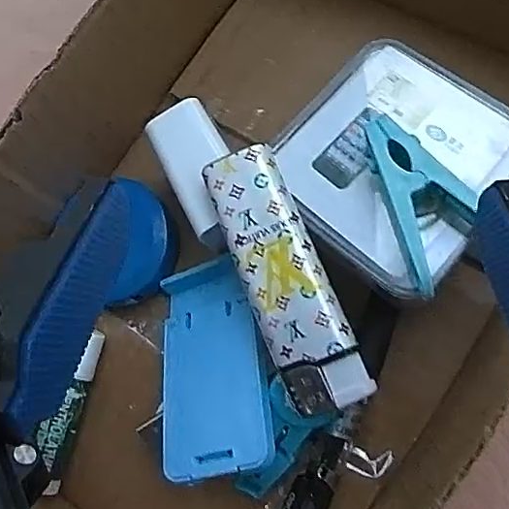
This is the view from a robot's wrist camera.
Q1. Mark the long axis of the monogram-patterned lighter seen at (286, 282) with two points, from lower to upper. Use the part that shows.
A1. (342, 409) and (233, 152)

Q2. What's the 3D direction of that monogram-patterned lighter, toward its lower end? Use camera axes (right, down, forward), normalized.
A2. (0.35, 0.91, -0.22)

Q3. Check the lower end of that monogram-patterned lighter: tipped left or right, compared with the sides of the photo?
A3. Right

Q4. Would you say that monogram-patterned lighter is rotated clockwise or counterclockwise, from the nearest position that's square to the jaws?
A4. Counterclockwise

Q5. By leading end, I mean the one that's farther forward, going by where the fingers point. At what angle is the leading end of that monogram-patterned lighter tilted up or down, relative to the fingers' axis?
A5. Up by 42 deg

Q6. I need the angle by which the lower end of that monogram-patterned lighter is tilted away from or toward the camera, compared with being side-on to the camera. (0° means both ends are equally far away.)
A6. Toward by 10 deg

